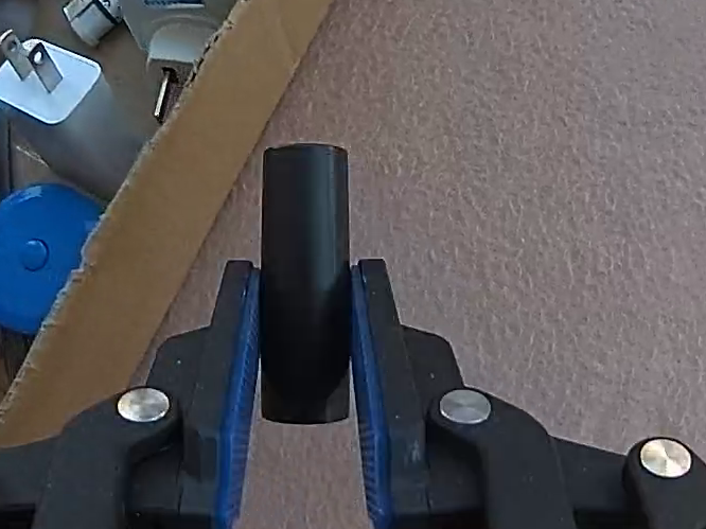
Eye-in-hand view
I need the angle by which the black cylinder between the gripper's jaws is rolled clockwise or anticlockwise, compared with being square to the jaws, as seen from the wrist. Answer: 0 degrees
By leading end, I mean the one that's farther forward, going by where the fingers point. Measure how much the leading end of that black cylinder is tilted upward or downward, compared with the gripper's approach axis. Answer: 63 degrees upward
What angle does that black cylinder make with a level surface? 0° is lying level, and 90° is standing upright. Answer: 14 degrees
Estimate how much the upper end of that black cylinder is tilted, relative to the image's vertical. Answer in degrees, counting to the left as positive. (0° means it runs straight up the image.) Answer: 0
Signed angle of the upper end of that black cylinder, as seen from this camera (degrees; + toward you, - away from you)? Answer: 3
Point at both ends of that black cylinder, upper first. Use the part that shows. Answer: (307,144) and (305,423)
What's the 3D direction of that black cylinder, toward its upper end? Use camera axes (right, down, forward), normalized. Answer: [0.00, -1.00, -0.02]
